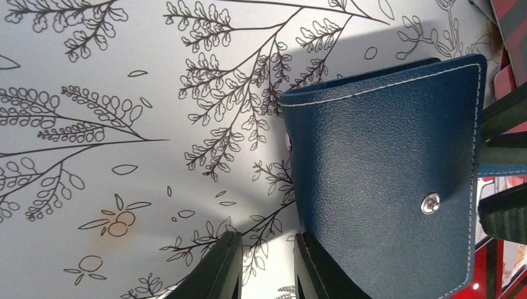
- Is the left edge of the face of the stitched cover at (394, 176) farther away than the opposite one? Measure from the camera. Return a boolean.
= false
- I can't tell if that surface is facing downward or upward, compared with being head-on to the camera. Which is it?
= downward
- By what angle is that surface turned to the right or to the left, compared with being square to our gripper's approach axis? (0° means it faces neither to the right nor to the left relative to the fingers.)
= 15 deg to the right
